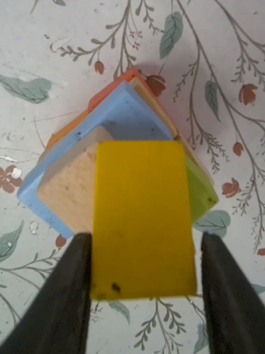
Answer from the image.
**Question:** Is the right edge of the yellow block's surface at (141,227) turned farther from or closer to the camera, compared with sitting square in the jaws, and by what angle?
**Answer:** farther from the camera by 3 degrees

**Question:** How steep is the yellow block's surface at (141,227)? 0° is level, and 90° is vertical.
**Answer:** 42 degrees

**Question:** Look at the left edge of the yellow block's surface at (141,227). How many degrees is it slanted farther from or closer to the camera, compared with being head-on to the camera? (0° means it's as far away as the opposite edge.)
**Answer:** closer to the camera by 2 degrees

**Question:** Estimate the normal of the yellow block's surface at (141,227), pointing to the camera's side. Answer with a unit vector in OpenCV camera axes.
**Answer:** (0.01, -0.19, -0.98)

